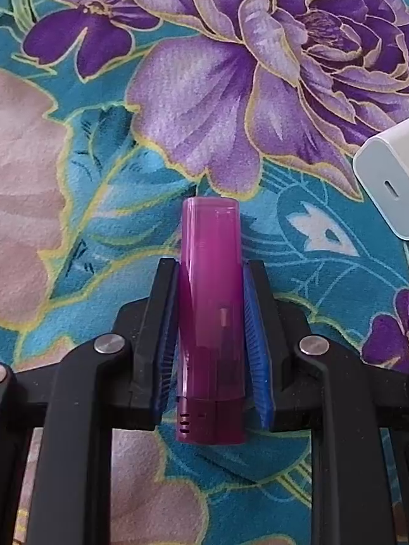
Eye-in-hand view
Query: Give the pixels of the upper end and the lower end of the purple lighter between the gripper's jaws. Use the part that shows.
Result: (214, 197) and (208, 444)
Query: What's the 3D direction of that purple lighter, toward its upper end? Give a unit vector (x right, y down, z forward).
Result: x=0.03, y=-0.97, z=0.23
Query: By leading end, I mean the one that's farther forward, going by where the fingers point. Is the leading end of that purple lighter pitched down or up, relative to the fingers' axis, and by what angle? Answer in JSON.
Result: {"direction": "up", "degrees": 46}
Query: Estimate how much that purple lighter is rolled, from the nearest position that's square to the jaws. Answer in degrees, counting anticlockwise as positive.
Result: -2
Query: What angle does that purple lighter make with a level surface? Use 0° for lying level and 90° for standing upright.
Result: 0 deg
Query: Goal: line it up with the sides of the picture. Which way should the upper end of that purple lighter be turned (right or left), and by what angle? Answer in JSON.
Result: {"turn": "left", "degrees": 2}
